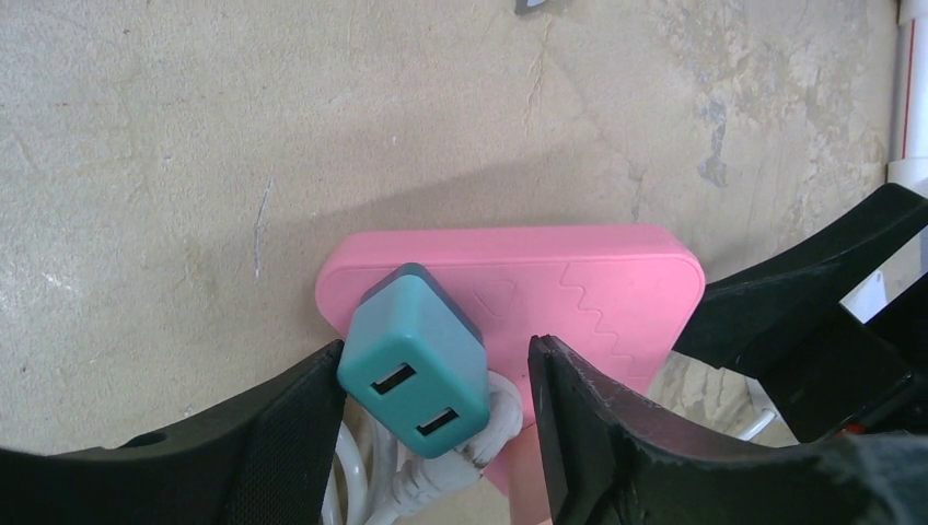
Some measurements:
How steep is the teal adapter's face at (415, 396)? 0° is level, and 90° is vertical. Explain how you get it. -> Normal (right, down, forward): (0.06, 0.45, -0.89)
Up: (0.49, 0.05, -0.87)
Result: 34°
